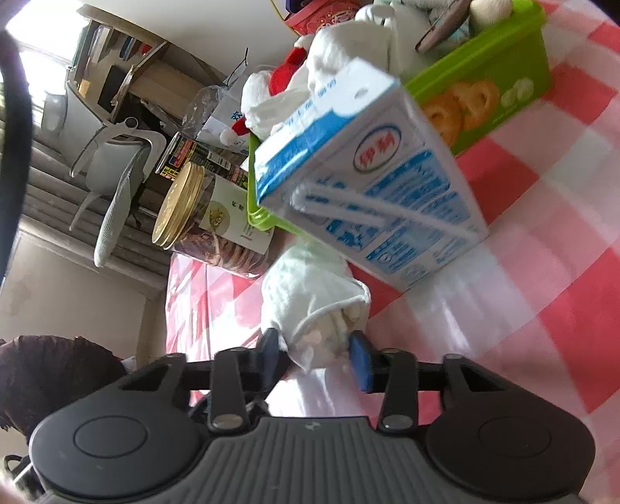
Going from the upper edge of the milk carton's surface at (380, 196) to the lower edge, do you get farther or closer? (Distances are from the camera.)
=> Farther
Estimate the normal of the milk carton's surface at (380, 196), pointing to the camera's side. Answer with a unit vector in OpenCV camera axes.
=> x=0.17, y=0.72, z=-0.67
